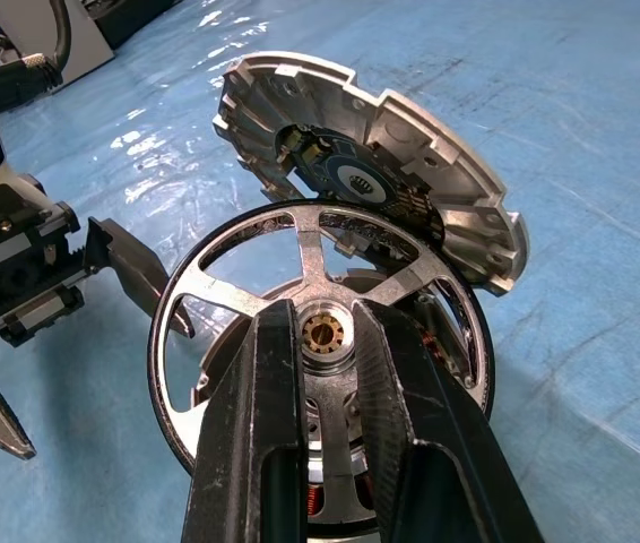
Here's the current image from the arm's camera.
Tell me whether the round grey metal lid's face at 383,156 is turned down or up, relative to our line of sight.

Down

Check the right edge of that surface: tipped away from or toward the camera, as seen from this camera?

Toward

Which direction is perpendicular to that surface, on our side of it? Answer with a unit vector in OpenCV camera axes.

[-0.63, 0.73, -0.27]

